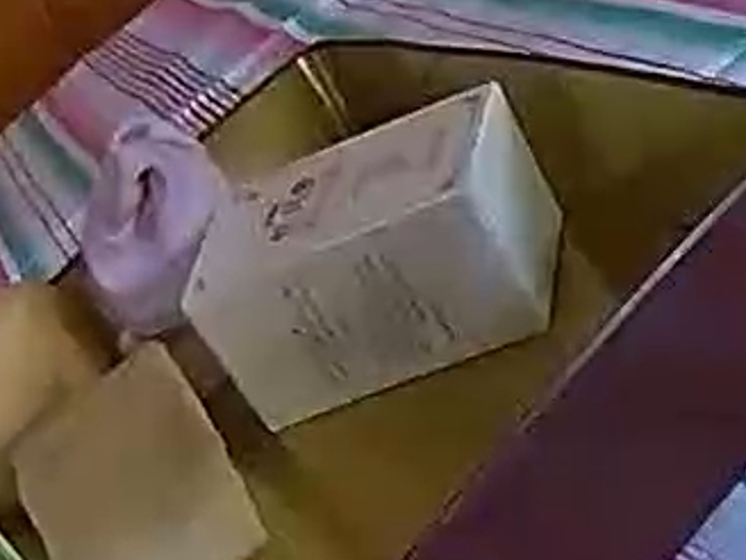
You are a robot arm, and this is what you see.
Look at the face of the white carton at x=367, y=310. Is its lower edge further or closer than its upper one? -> Further.
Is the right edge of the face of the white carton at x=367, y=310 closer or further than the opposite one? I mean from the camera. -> Closer.
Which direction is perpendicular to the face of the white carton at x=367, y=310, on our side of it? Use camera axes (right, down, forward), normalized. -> (-0.20, 0.61, -0.77)
